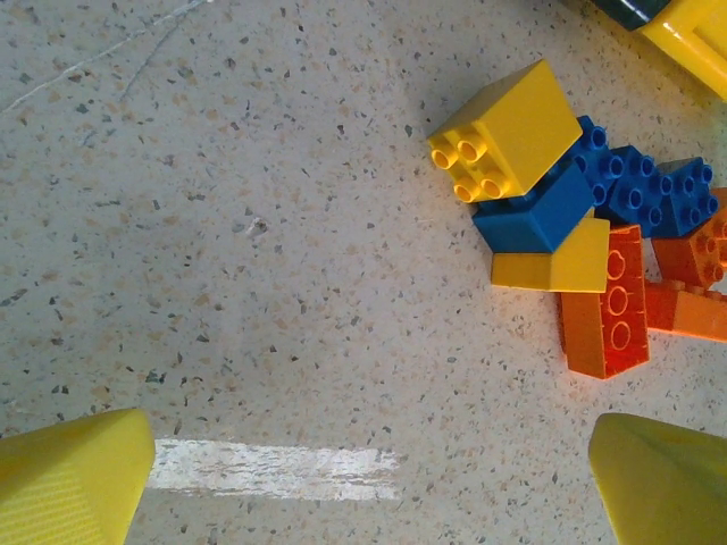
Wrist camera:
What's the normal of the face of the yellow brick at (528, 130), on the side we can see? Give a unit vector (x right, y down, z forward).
(0.40, 0.03, -0.92)
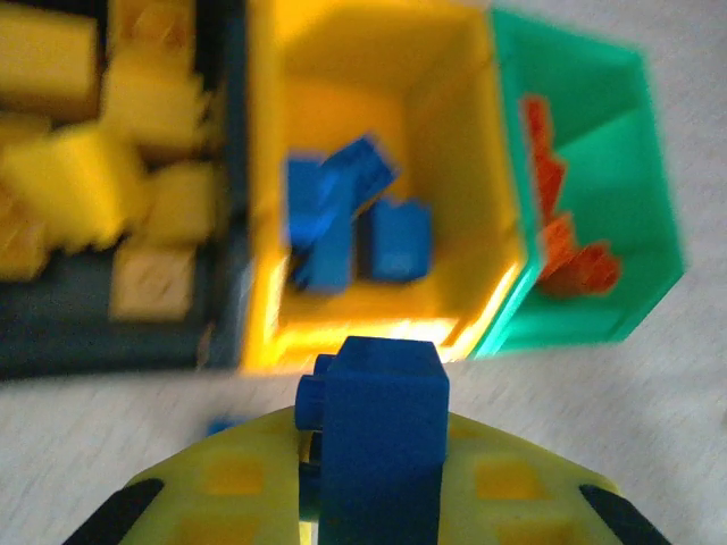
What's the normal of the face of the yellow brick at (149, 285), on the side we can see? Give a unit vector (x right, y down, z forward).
(0.38, -0.08, -0.92)
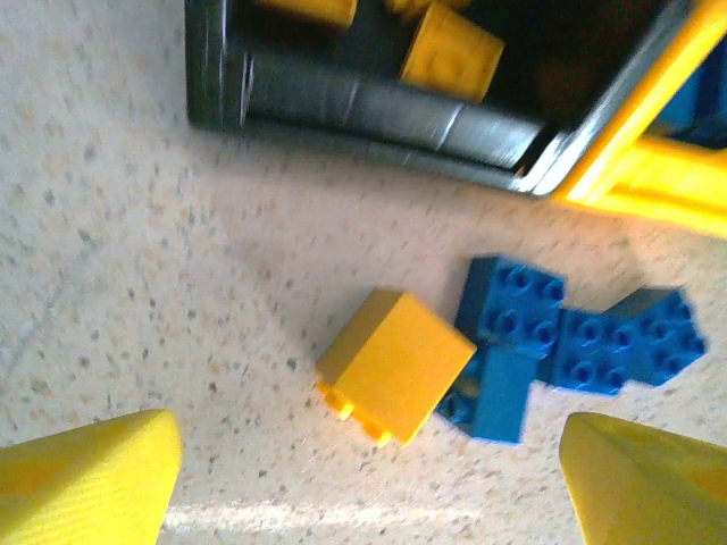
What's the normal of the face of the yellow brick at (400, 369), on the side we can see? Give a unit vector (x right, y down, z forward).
(0.23, -0.02, -0.97)
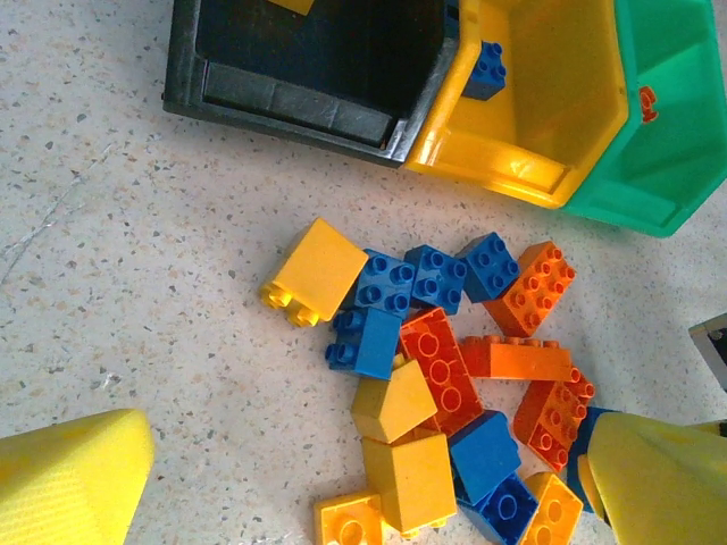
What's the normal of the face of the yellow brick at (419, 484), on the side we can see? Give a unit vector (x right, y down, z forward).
(0.41, -0.19, -0.89)
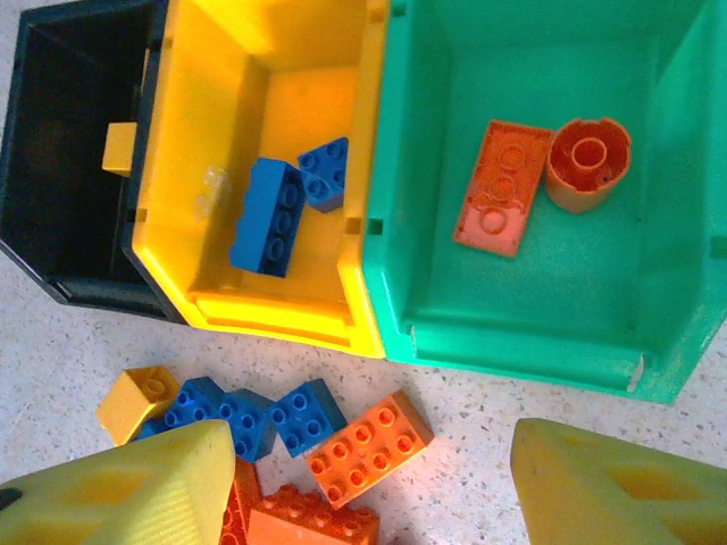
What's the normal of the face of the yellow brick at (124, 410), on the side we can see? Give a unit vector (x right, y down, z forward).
(-0.37, -0.09, -0.93)
